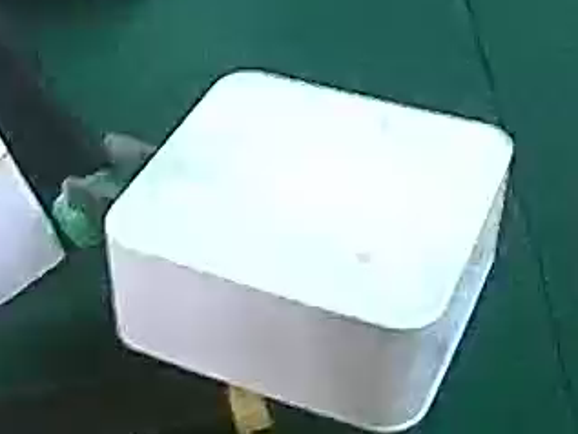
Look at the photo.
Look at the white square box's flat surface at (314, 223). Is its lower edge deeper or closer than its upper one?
Closer
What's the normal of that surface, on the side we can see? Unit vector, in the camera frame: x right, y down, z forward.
[-0.01, -0.65, -0.76]
